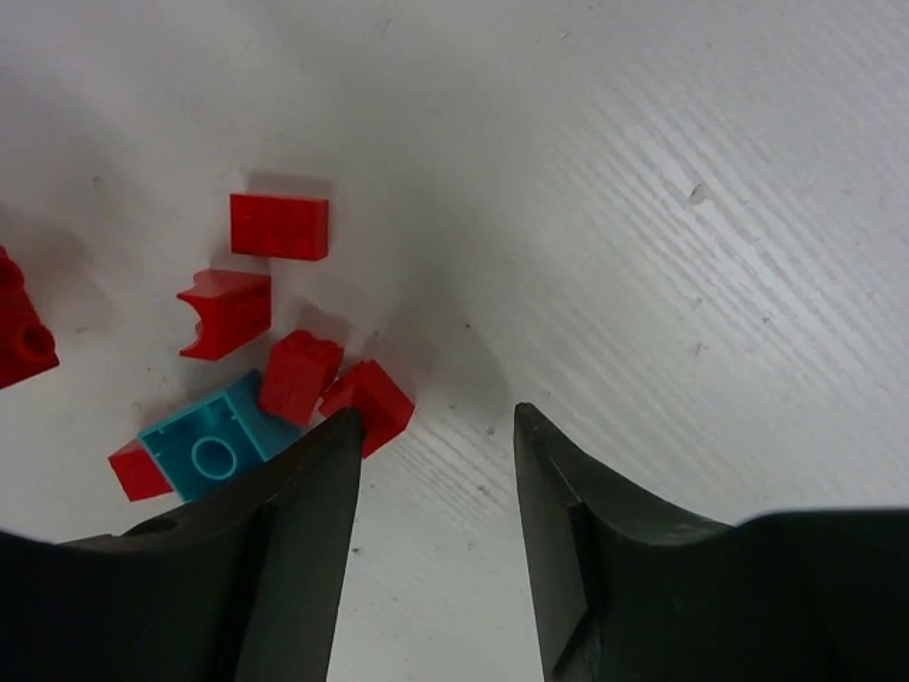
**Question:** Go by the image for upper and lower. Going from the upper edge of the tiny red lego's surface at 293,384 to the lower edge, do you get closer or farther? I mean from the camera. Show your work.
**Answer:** Normal (right, down, forward): (-0.12, 0.24, -0.96)
Result: farther

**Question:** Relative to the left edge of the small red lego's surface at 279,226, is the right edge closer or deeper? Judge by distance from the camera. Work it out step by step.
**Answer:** Normal (right, down, forward): (-0.11, 0.26, -0.96)
Result: closer

